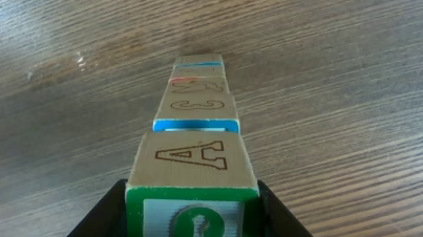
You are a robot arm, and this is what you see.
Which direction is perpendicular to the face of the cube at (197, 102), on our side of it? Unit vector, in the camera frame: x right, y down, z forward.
x=-0.01, y=-0.94, z=-0.34

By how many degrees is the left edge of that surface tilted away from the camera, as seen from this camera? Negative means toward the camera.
5

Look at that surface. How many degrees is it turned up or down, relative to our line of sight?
up by 73°

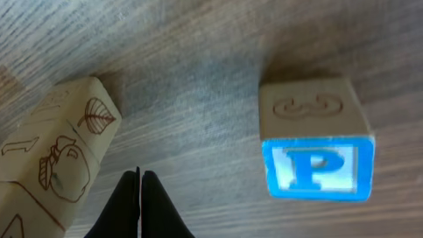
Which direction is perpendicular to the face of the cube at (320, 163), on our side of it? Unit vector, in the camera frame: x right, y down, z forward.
x=-0.11, y=0.67, z=-0.74

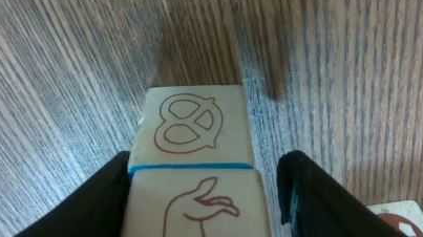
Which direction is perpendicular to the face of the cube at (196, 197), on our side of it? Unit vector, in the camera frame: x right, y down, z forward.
x=-0.07, y=-0.70, z=-0.71

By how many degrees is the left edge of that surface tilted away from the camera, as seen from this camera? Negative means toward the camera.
7

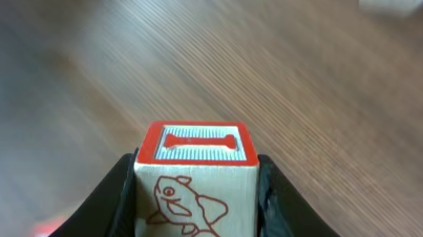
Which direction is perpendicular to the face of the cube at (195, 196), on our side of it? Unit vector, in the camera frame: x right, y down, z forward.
x=0.05, y=0.37, z=-0.93

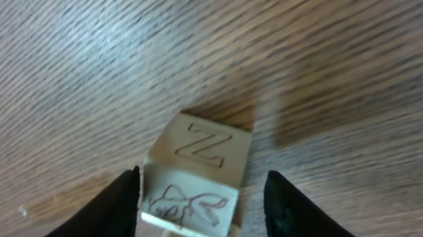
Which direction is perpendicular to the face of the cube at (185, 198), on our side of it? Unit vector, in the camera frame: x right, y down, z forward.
x=-0.20, y=0.25, z=-0.95

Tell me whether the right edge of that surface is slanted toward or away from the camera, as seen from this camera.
toward the camera

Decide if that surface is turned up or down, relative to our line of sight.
down

